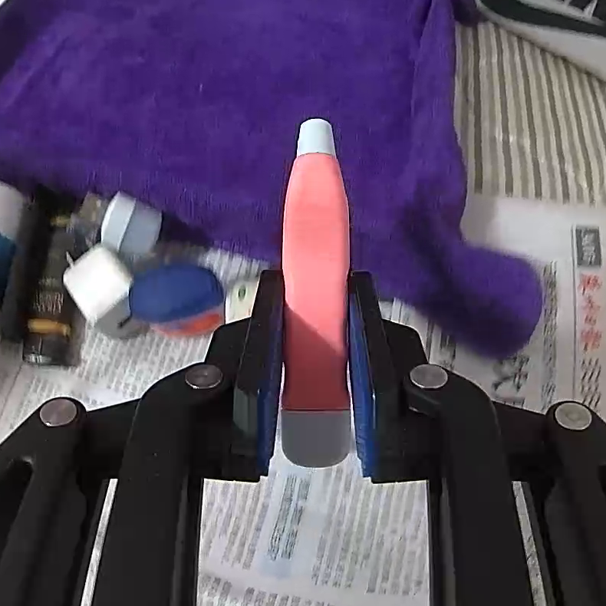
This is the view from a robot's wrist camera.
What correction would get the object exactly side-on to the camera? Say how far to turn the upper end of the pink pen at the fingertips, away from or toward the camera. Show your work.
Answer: Ends: upper (314, 119); lower (317, 466)
Axis, lower to upper (right, down, forward): (0.00, -1.00, 0.06)
Result: turn it toward the camera by 5 degrees
